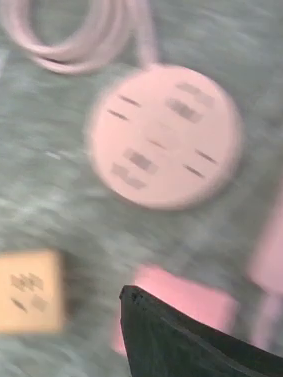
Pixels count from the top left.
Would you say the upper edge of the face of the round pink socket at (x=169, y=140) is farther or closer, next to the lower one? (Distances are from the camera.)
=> Farther
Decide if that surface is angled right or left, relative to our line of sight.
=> Right
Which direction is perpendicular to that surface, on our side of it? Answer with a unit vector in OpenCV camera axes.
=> (0.10, -0.12, -0.99)
